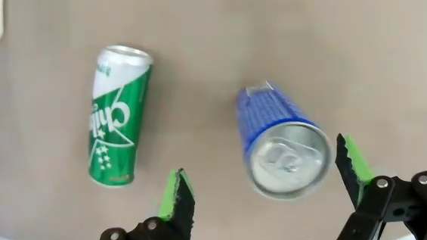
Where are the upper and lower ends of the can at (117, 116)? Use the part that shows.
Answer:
(128, 46) and (111, 187)
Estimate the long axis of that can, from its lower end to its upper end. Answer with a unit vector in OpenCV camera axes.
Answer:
(0.21, -0.93, -0.29)
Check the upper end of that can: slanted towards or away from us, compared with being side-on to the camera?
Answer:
Towards
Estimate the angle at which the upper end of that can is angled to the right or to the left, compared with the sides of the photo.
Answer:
7 degrees right
